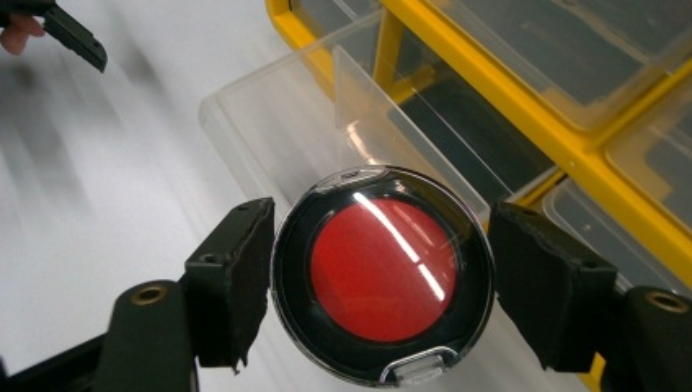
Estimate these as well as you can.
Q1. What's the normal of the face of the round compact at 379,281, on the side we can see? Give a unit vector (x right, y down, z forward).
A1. (-0.02, -0.35, -0.94)

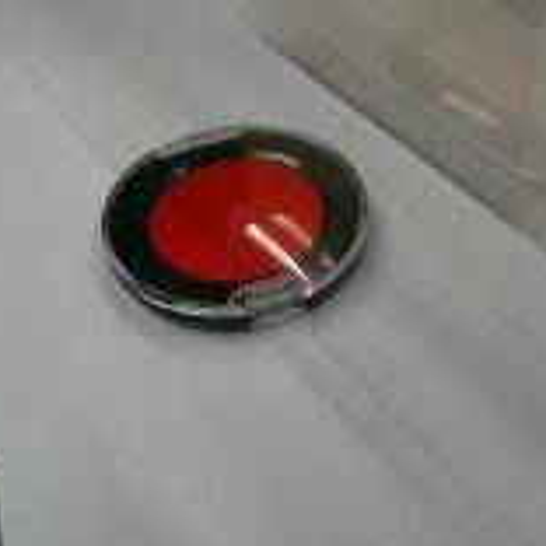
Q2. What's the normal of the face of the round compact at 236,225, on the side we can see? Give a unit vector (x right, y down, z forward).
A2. (-0.07, -0.67, -0.74)

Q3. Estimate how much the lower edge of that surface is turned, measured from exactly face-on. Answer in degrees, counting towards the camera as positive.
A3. 46

